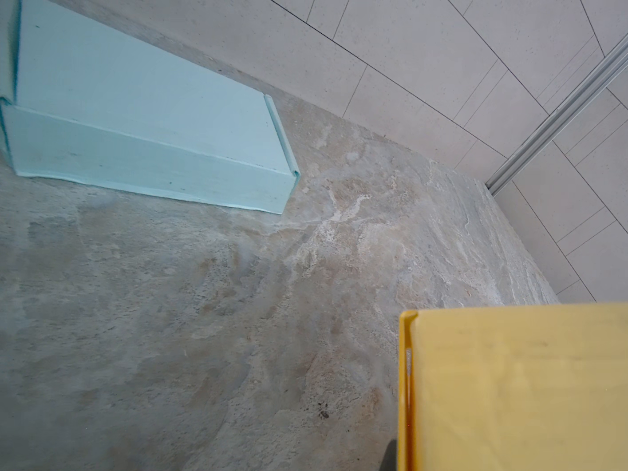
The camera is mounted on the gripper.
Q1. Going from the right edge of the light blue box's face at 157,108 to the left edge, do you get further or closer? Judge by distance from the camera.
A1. Closer

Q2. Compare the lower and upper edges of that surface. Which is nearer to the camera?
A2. The lower edge

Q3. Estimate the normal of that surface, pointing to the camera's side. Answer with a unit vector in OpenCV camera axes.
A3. (0.42, -0.62, -0.66)

